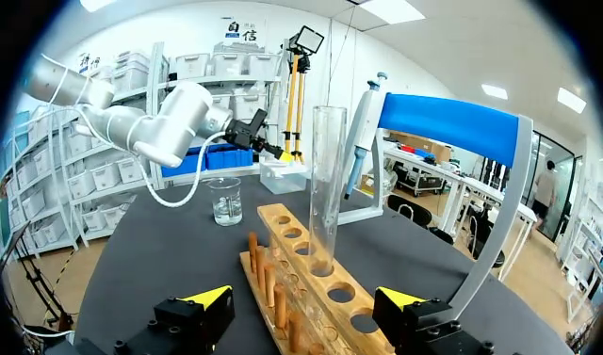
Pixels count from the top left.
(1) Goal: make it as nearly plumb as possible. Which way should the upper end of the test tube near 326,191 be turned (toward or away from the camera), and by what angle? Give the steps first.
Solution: Ends: upper 330,107; lower 319,275
Axis, lower to upper (right, down, forward): x=0.02, y=-0.96, z=-0.27
Up: x=0.04, y=-0.96, z=-0.29
Result: Turn it 1 deg toward the camera.
